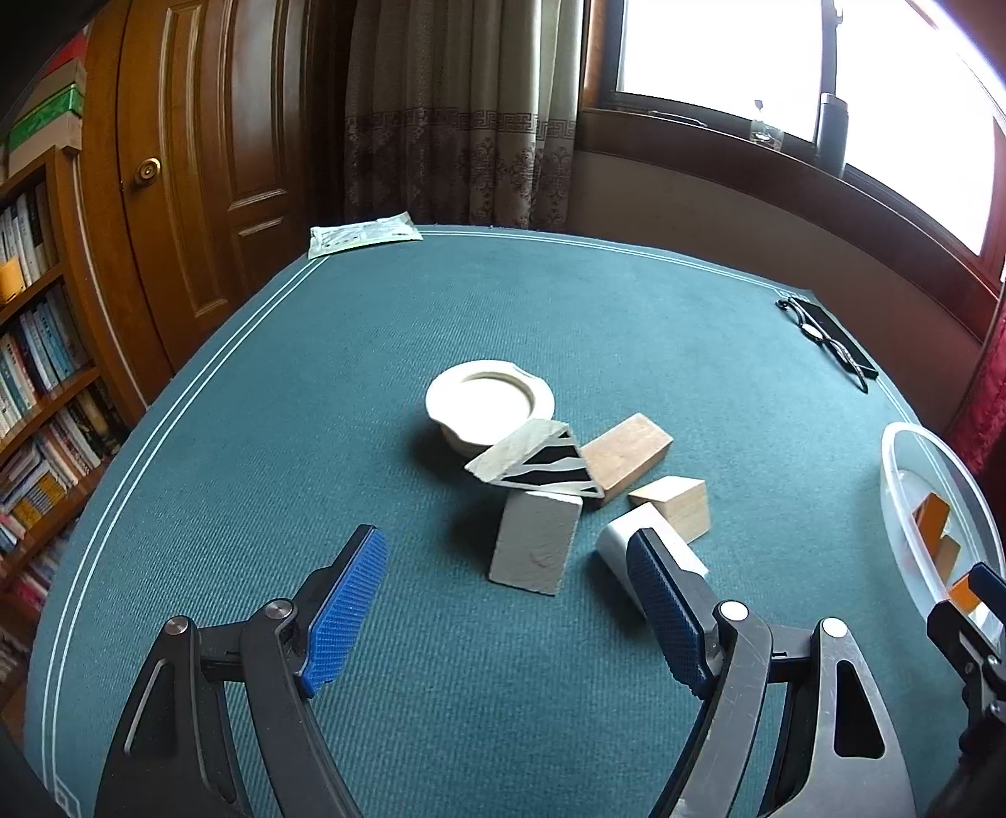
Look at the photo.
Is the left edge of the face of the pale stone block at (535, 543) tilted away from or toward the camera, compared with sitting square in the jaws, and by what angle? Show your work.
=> Normal (right, down, forward): (-0.15, -0.05, -0.99)
Line between the fingertips: (1.00, 0.01, 0.01)
Result: 9° away from the camera
